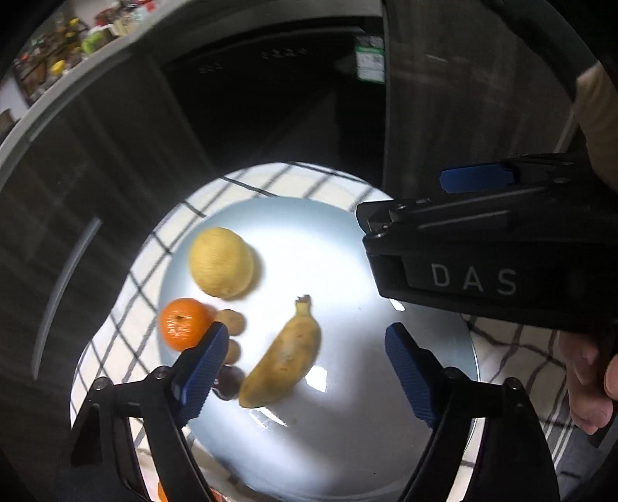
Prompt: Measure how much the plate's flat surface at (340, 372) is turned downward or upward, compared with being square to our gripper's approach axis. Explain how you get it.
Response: Normal (right, down, forward): x=-0.15, y=-0.50, z=-0.85
Fingers: x=-0.02, y=-0.22, z=0.98
Result: 43 degrees up

